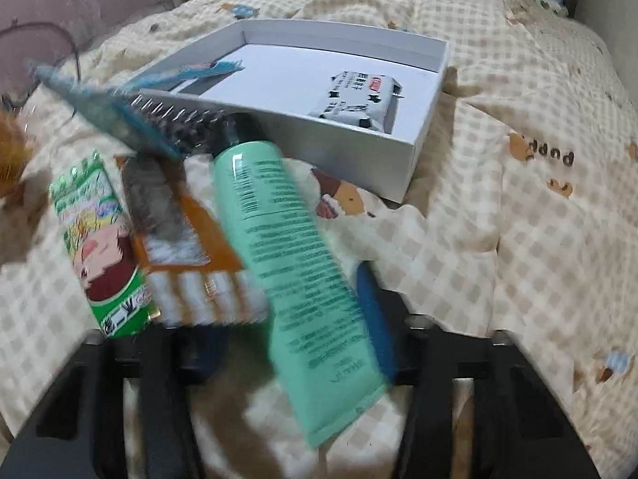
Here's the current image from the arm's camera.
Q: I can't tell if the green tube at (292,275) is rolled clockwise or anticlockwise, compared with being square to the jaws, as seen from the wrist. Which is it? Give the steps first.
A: Ends: upper (231,115); lower (362,430)
Axis, lower to upper (right, down, forward): [-0.40, -0.86, 0.31]
Fingers: [-0.07, -0.41, 0.91]
Result: anticlockwise
